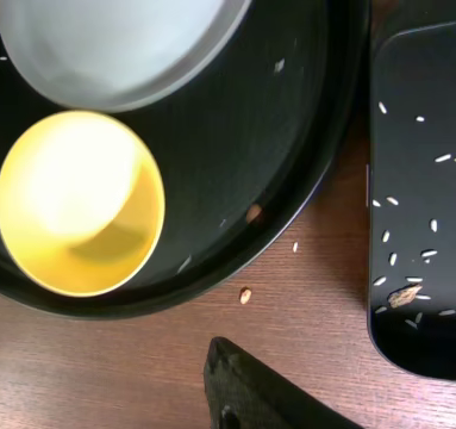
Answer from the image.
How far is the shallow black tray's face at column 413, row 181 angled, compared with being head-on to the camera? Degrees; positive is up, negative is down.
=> -2
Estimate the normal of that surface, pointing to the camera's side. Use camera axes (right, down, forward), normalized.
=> [-0.05, 0.10, -0.99]
